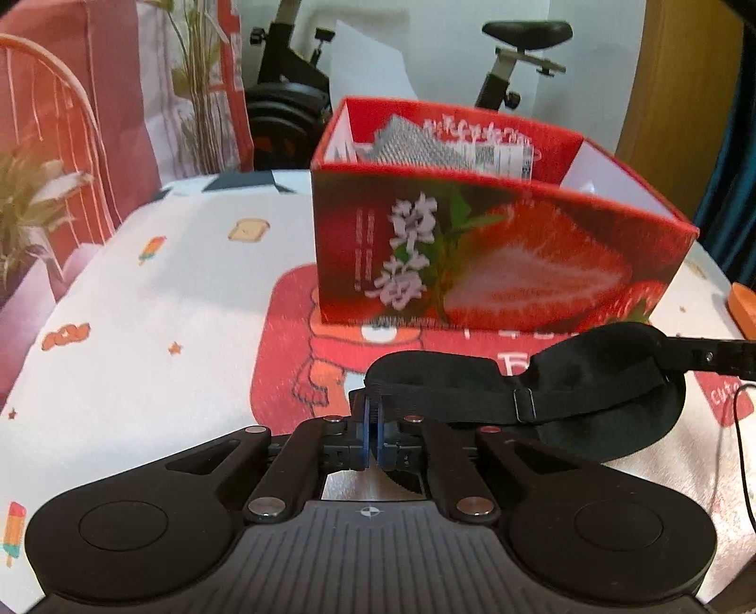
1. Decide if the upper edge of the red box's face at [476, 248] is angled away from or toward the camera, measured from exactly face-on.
Toward
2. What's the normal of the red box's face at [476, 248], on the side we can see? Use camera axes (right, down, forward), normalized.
x=-0.01, y=0.69, z=-0.72
